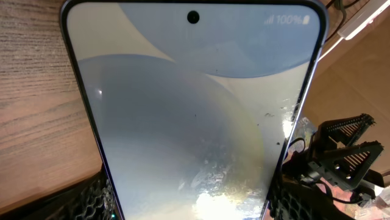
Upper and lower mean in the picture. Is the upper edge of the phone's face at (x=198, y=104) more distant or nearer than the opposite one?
Nearer.
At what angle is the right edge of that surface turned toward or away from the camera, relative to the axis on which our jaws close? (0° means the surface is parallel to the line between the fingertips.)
1 deg away from the camera.
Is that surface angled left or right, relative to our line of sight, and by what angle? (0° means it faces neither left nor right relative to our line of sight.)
1 deg right.
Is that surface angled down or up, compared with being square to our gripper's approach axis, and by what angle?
4 deg down.
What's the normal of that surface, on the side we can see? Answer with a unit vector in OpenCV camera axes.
(0.00, 0.50, -0.86)
